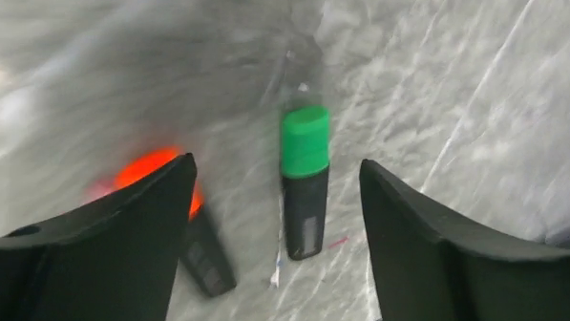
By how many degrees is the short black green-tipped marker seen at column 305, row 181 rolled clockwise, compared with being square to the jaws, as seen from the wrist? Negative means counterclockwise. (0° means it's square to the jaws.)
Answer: -1
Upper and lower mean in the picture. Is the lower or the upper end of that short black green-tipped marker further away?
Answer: the lower end
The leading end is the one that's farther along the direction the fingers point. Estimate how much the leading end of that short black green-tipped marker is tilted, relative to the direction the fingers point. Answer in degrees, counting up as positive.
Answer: 73
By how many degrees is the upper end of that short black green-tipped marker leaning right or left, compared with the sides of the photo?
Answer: 0°
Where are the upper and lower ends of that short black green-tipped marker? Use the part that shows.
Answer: column 305, row 106 and column 304, row 260
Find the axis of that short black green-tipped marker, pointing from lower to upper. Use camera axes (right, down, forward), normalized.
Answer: x=-0.03, y=-0.78, z=-0.63
